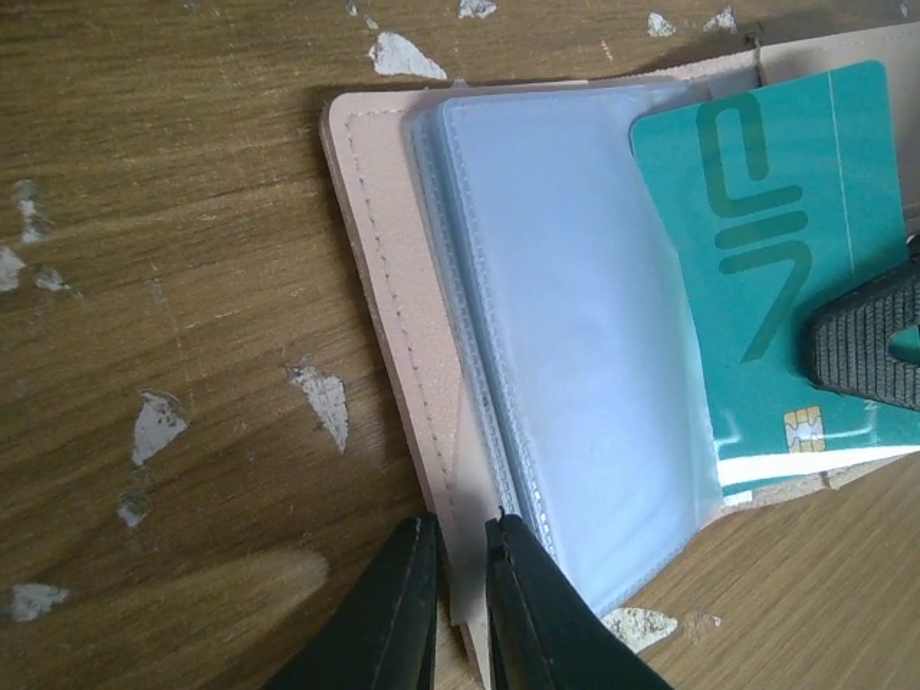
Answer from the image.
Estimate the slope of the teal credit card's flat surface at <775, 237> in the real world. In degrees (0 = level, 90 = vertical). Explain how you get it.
Normal (right, down, forward): [0.01, 0.16, -0.99]
Up: [0.50, 0.01, -0.87]
Result: 31 deg
